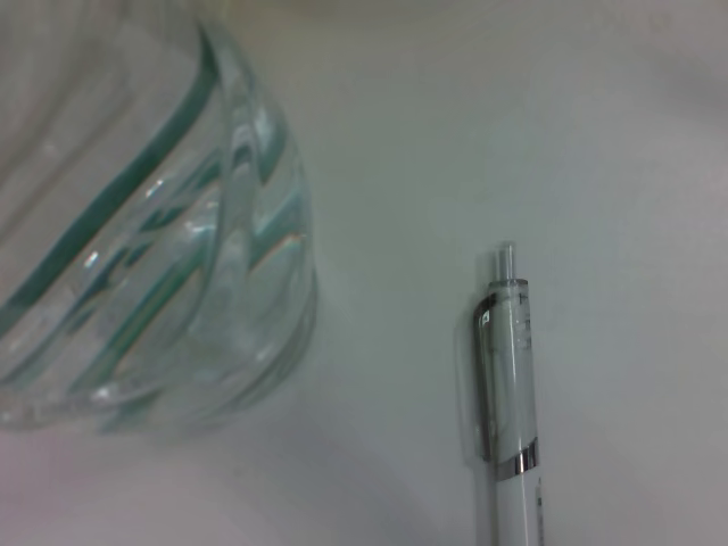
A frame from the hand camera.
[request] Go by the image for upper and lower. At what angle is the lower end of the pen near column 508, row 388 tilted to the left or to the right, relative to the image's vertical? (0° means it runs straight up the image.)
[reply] right by 4 deg
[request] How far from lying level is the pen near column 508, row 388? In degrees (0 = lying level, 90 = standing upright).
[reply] 1 deg
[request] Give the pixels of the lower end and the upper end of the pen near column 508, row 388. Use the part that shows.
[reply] column 521, row 545 and column 498, row 244
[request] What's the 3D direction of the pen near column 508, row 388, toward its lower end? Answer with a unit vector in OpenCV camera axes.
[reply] [0.03, 0.98, -0.19]
